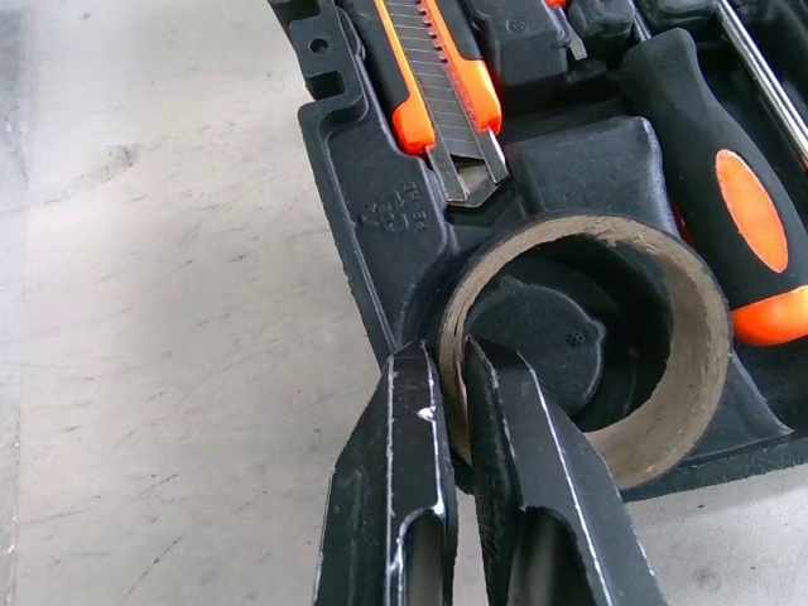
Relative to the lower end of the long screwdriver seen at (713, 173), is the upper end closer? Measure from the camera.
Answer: Nope
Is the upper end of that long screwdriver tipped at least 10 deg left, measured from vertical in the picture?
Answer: Yep
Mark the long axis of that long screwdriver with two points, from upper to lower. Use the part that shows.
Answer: (629, 13) and (799, 338)
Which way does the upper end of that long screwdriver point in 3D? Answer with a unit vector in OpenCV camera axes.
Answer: x=-0.27, y=-0.92, z=0.27
